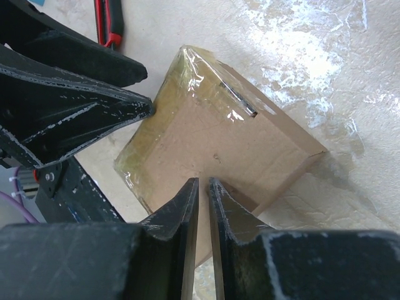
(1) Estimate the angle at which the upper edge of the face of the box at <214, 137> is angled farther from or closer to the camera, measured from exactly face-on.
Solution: 0°.
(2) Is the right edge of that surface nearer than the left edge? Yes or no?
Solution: Yes.
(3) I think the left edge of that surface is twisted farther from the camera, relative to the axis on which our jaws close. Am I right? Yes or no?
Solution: Yes.
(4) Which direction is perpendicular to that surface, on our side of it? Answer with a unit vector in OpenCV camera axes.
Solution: (-0.57, 0.03, -0.82)
